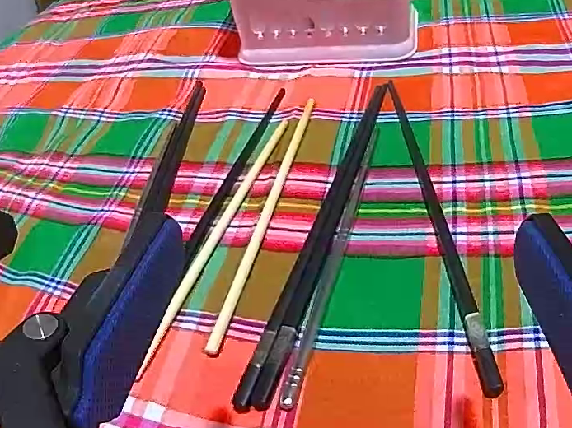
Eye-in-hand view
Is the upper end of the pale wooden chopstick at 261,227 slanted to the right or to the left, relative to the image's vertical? right
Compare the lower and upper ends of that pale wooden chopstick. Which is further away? upper
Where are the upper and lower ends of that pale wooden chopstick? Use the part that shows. 313,99 and 210,355
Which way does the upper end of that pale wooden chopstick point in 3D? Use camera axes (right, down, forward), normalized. (0.27, -0.74, 0.61)
